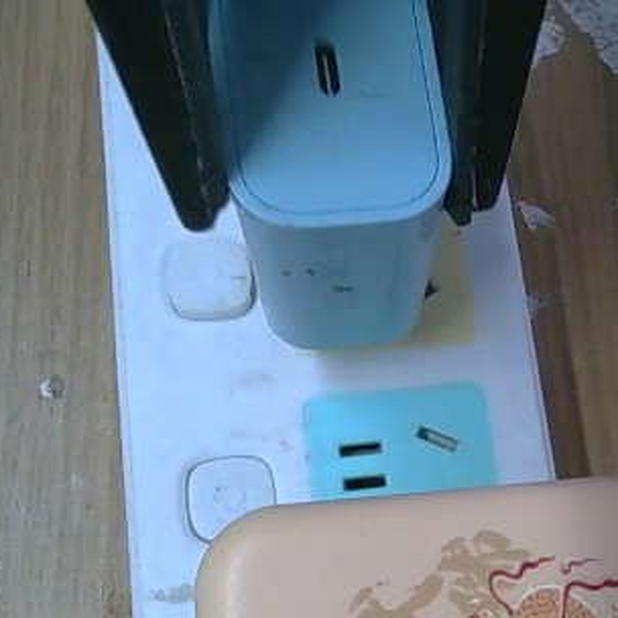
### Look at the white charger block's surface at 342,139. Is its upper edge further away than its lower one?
yes

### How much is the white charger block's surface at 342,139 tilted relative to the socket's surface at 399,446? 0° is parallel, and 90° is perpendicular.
1°

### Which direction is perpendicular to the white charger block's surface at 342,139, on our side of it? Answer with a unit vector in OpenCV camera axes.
x=-0.09, y=-0.40, z=-0.91

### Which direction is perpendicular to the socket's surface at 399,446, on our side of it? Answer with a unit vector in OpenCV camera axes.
x=-0.08, y=-0.41, z=-0.91

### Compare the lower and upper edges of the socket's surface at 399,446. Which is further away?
the upper edge

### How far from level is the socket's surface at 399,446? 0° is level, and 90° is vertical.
1°

